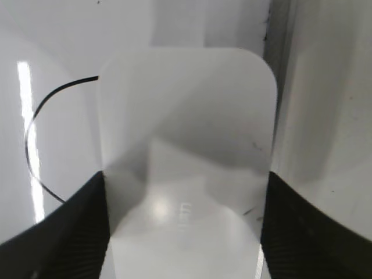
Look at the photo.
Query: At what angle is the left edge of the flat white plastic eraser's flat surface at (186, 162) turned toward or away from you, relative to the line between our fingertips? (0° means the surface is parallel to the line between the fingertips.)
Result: 3 degrees away
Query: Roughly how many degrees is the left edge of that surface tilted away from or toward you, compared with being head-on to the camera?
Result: 2 degrees away
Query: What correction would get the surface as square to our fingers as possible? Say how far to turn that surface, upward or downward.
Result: turn it 7 degrees down
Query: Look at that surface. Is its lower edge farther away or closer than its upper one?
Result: farther away
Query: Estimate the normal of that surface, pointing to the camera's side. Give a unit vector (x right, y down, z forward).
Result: [-0.03, 0.33, -0.94]
